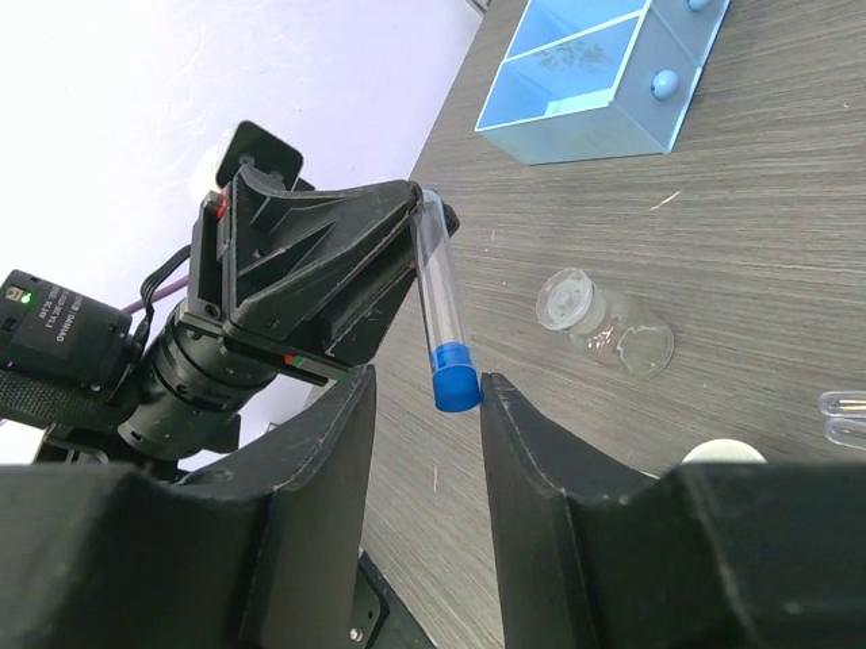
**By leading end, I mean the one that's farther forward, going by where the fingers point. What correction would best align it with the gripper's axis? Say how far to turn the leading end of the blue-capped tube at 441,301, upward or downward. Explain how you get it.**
Ends: upper 422,190; lower 460,412
Axis, lower to upper (right, down, forward): [-0.12, -0.79, 0.60]
Fingers: [0.01, -0.77, 0.64]
Result: Turn it 3 degrees down.

